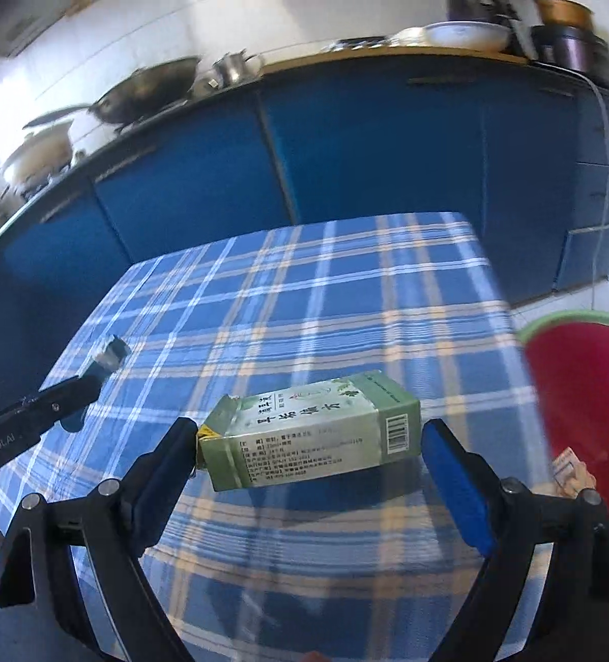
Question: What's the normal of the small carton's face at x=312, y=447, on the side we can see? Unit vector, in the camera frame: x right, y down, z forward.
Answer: [0.07, 0.01, -1.00]

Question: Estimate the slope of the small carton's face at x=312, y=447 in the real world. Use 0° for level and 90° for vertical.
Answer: 52 degrees

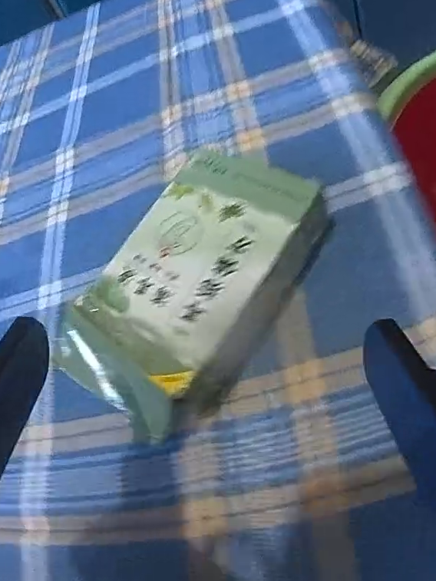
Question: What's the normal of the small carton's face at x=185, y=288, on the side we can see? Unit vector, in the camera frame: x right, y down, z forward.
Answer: [-0.33, -0.41, -0.85]

